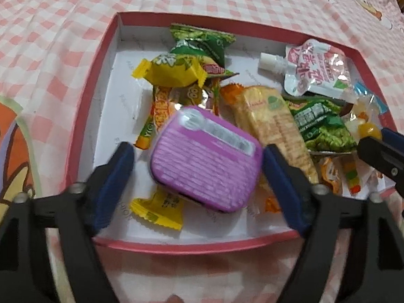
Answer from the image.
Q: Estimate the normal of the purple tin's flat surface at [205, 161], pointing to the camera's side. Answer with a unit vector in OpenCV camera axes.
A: (0.30, -0.10, -0.95)
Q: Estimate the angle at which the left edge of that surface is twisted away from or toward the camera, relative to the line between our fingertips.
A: toward the camera by 15 degrees
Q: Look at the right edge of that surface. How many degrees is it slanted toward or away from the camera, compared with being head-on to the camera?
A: away from the camera by 19 degrees
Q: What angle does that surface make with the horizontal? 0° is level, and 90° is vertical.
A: 17 degrees
